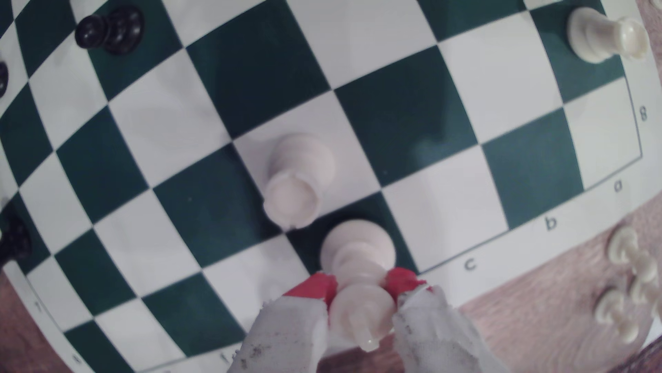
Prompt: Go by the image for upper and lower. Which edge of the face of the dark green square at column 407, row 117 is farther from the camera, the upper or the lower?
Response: the lower edge

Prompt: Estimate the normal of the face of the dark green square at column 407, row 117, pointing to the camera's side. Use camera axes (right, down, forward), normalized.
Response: x=-0.01, y=0.32, z=-0.95

